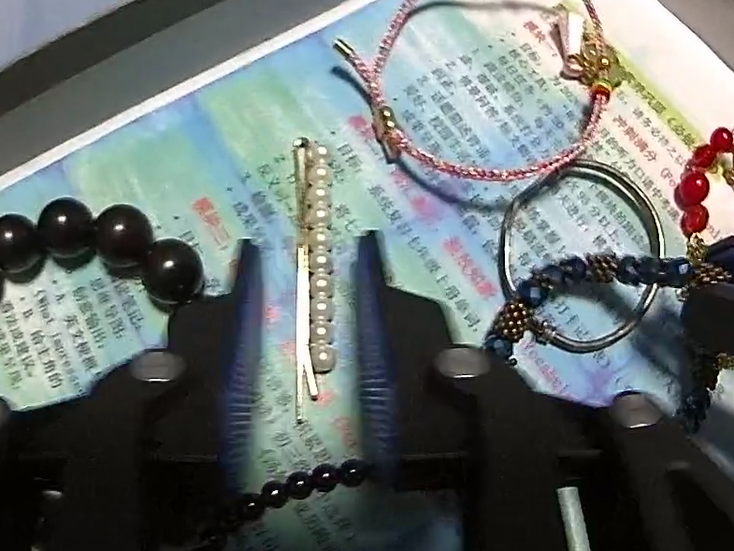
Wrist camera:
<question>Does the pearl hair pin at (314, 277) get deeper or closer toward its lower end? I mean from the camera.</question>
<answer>Closer.</answer>
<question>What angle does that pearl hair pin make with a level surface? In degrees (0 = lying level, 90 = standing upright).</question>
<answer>2 degrees.</answer>
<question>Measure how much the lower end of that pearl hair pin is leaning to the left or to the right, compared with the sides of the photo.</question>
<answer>0 degrees.</answer>
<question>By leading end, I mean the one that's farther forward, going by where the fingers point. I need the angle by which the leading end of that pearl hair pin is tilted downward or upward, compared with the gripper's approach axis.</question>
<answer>Up by 44 degrees.</answer>
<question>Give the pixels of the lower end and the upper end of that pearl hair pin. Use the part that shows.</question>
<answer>(314, 415) and (313, 137)</answer>
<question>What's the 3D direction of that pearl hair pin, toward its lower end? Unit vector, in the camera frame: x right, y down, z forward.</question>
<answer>[0.04, 0.97, -0.25]</answer>
